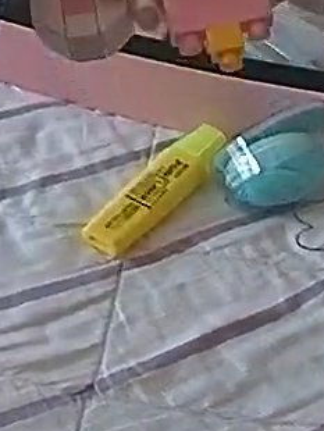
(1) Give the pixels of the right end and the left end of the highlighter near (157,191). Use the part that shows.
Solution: (216,129) and (95,250)
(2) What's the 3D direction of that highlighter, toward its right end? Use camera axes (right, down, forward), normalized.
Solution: x=0.55, y=-0.62, z=0.56
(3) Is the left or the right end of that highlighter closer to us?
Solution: The left end
